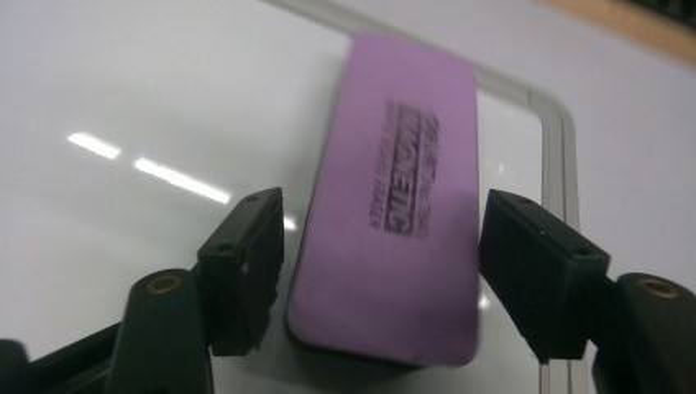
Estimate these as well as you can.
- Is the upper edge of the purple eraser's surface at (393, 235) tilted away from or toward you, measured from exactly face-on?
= away
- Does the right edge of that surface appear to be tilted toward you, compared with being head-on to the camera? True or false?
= false
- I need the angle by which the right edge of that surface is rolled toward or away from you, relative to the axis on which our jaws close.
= away by 11 degrees
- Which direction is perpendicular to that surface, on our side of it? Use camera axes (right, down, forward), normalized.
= (0.21, -0.43, -0.88)
